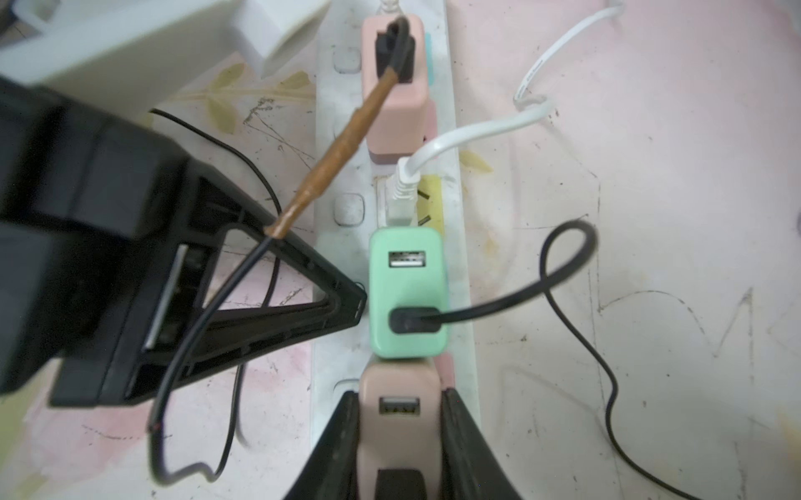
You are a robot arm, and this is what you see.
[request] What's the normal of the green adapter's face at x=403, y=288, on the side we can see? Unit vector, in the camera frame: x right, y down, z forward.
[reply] (-0.03, -0.22, -0.98)
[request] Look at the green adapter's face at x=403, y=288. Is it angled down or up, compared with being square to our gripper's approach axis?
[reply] up
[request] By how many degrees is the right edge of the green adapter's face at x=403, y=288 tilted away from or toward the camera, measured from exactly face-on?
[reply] toward by 1 degree
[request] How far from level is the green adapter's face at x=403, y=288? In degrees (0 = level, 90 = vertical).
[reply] 5 degrees
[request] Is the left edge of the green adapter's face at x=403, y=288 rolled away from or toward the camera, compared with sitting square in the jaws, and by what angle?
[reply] away by 2 degrees
